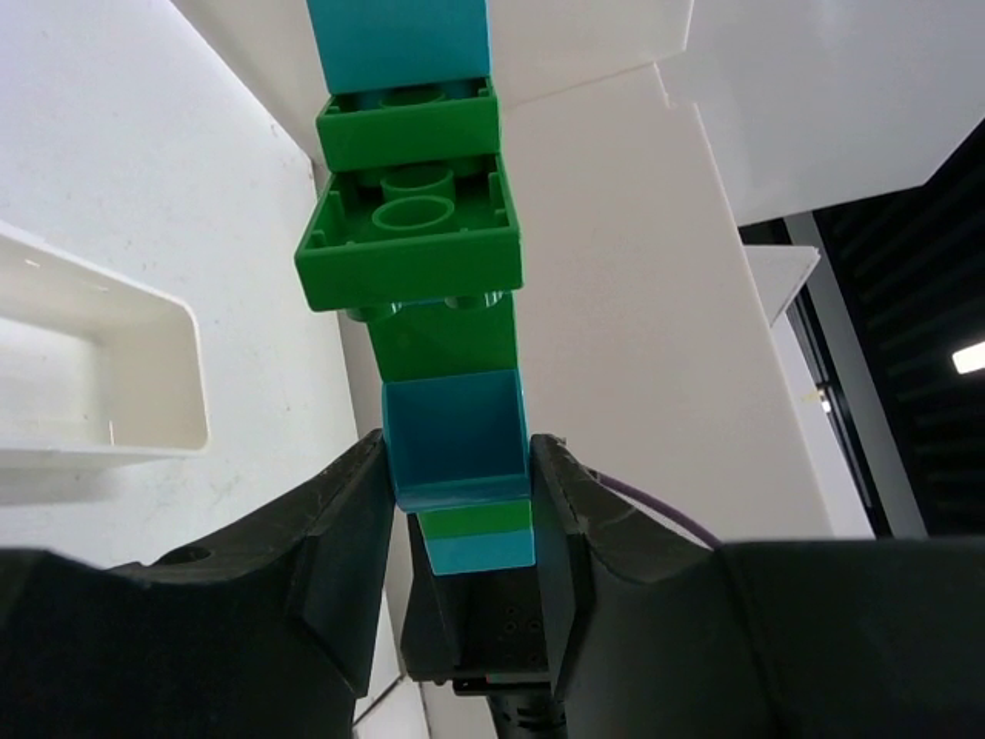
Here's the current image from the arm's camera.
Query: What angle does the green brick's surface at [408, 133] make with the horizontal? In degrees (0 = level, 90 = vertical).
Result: 89°.
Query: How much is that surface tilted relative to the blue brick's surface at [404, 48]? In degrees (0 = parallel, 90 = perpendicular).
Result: 4°.
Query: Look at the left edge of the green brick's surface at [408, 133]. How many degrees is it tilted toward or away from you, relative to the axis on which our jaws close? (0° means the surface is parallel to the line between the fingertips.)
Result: 4° toward me.
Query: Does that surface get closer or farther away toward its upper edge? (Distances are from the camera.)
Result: Closer.
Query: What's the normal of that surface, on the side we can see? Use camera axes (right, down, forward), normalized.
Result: [0.06, 0.57, -0.82]
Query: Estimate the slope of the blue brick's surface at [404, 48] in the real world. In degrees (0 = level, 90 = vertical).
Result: 89°.
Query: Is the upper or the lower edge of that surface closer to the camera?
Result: The upper edge.
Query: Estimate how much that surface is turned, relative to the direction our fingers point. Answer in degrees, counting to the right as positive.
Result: 5
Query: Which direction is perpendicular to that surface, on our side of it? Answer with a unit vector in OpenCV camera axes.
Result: [0.09, 0.63, -0.77]
